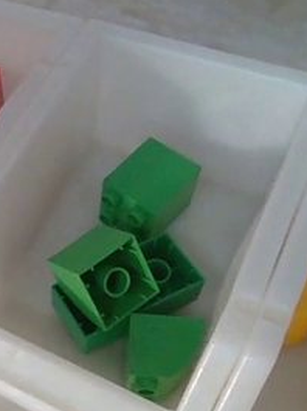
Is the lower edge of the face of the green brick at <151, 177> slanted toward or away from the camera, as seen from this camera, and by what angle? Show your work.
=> Normal (right, down, forward): (0.12, -0.56, -0.82)
Result: 37° toward
